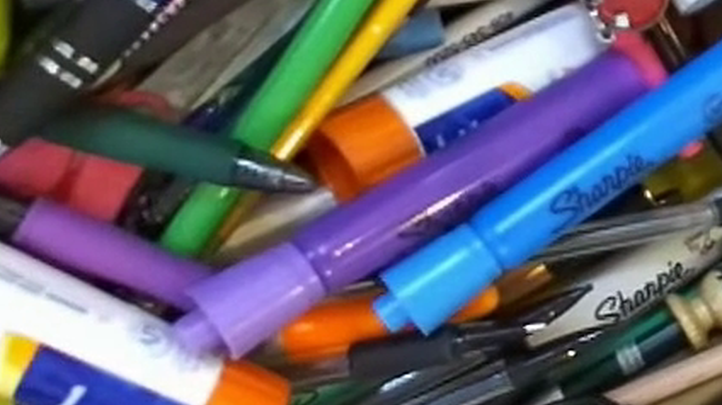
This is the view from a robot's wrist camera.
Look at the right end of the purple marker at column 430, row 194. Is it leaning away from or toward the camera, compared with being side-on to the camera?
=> away from the camera
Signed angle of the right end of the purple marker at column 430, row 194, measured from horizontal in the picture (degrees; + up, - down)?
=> 31
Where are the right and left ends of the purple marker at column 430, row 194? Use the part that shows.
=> column 648, row 61 and column 183, row 345
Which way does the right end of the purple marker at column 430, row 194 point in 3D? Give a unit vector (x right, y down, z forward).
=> x=0.82, y=-0.52, z=0.22
